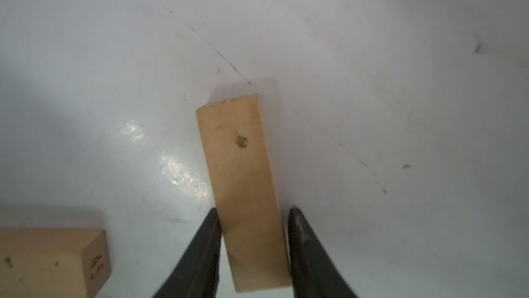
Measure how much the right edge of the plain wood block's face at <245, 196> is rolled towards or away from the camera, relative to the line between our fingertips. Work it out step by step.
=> Normal (right, down, forward): [0.02, 0.32, -0.95]
Line between the fingertips: [1.00, -0.01, 0.06]
Result: 3 deg towards.
